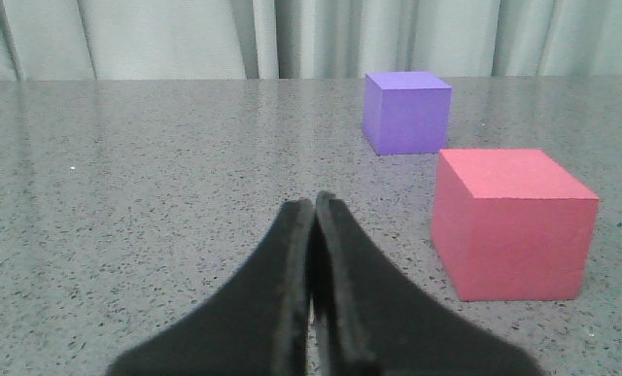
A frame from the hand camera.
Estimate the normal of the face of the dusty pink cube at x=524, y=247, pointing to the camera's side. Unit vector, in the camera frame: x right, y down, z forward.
(0.00, 0.46, -0.89)
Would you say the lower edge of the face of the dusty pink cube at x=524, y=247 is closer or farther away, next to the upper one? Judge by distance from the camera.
Farther away
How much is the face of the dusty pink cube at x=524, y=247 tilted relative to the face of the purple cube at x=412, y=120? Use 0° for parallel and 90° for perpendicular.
7°
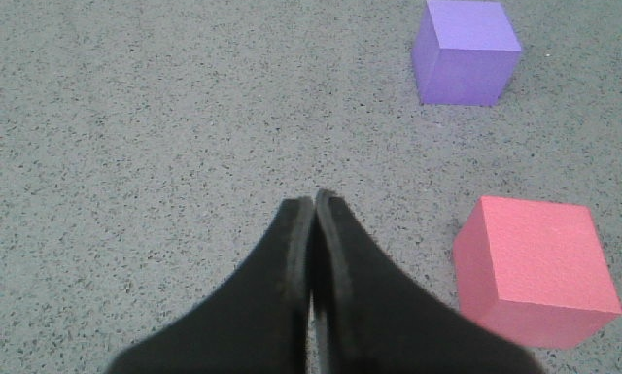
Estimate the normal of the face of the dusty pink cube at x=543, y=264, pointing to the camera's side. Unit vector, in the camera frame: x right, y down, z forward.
(0.04, -0.54, -0.84)
